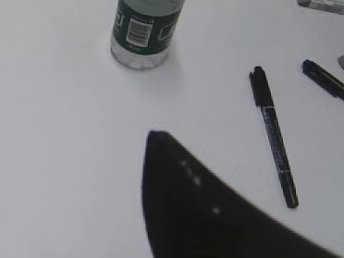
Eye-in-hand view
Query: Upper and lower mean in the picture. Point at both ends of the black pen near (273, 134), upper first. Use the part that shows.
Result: (254, 67) and (294, 207)
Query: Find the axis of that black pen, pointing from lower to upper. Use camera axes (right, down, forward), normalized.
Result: x=-0.08, y=-0.85, z=0.52
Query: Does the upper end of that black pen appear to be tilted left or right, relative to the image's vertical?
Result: Left
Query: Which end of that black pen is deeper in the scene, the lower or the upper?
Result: Upper
